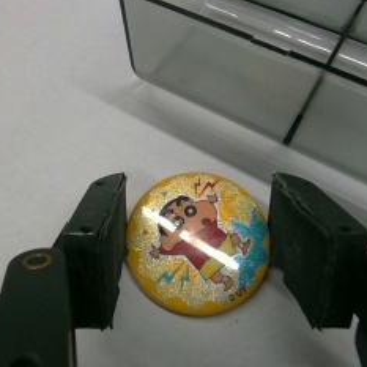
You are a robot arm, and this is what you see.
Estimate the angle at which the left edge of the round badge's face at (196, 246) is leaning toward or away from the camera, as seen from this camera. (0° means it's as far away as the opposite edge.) 3 degrees toward
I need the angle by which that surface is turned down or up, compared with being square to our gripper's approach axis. 42 degrees up
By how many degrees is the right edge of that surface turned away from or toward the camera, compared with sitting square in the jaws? 2 degrees toward
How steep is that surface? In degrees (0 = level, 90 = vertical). 3 degrees
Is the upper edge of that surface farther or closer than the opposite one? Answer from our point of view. farther
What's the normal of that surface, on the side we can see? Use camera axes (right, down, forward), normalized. (0.01, -0.40, -0.92)
